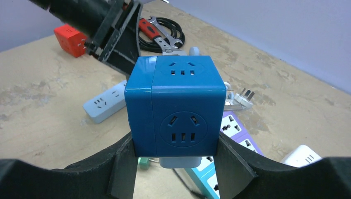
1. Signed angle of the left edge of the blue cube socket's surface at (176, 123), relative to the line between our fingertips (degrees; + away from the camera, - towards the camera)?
-2
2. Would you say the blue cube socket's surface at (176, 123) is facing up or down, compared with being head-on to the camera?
Down
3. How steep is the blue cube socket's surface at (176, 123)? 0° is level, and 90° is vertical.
68°
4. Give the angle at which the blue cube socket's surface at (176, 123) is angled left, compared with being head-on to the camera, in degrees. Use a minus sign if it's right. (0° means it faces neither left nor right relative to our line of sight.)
-2
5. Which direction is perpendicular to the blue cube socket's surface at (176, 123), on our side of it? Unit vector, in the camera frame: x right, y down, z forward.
[0.02, 0.47, -0.88]
